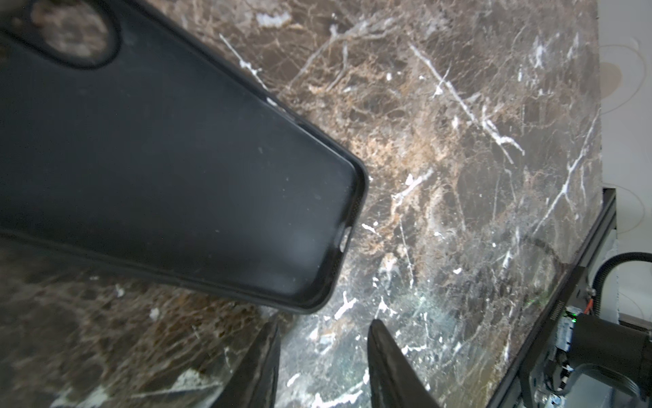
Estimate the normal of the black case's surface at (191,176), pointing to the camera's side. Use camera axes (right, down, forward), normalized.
(0.50, 0.06, -0.86)
